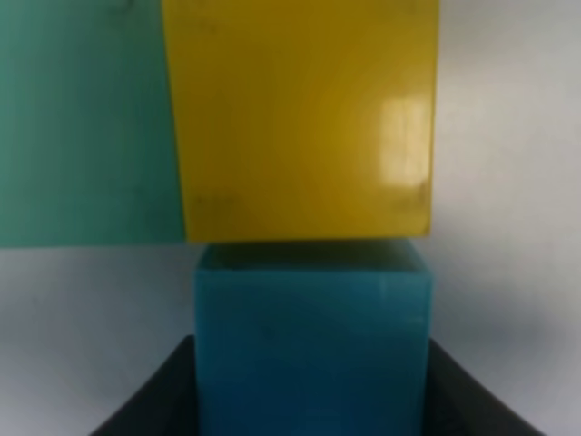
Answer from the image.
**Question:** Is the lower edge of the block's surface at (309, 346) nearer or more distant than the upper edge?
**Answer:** more distant

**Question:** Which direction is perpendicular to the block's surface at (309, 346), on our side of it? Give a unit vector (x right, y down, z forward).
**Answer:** [-0.01, 0.24, -0.97]

